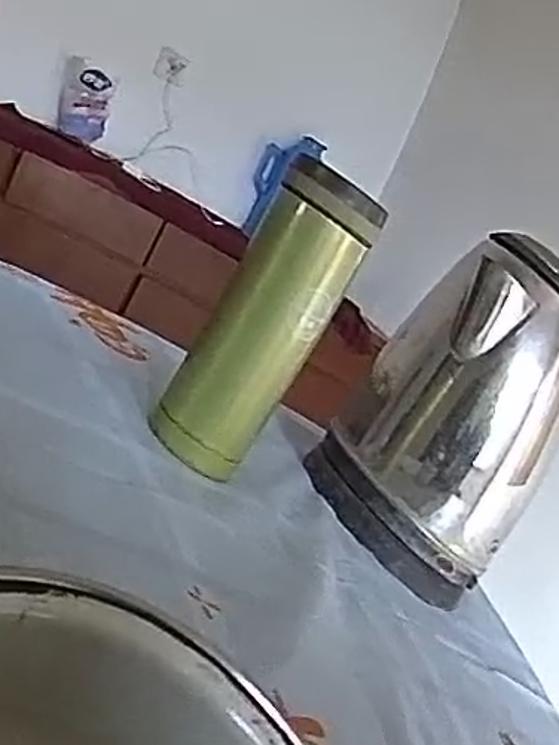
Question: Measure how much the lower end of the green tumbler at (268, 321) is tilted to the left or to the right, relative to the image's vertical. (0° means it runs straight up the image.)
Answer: left by 29°

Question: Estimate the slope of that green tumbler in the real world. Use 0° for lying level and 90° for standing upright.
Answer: 88°

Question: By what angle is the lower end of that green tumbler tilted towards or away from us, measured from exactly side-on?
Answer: away by 5°

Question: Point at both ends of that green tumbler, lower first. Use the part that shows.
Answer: (184, 463) and (342, 176)

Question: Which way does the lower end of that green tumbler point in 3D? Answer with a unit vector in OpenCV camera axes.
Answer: (-0.55, 0.82, 0.13)

